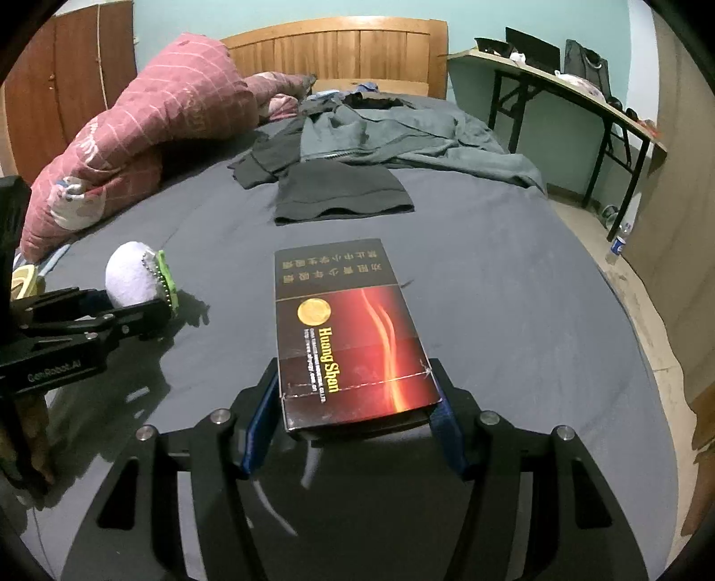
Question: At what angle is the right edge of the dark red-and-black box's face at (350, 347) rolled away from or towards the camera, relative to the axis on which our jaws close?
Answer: Away from the camera by 1 degree.

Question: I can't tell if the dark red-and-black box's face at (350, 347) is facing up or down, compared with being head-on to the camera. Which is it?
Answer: Up.

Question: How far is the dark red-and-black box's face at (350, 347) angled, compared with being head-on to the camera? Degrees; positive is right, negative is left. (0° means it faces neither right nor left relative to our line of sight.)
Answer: 0

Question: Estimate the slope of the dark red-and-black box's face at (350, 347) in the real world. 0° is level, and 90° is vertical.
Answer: 6 degrees.

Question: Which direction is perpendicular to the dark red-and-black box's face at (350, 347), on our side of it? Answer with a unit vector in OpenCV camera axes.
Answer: x=0.02, y=-0.65, z=-0.76

